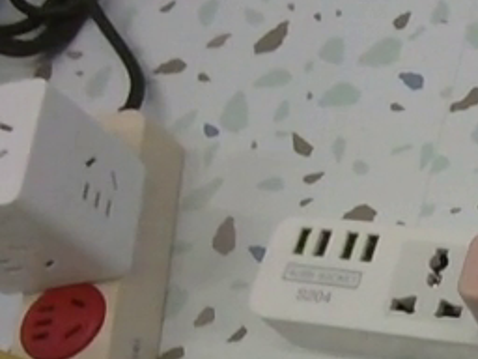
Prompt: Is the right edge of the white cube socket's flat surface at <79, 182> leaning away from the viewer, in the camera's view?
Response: yes

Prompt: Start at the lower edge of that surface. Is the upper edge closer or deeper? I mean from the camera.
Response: deeper

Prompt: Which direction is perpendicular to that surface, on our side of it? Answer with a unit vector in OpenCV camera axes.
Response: x=0.87, y=-0.20, z=-0.46

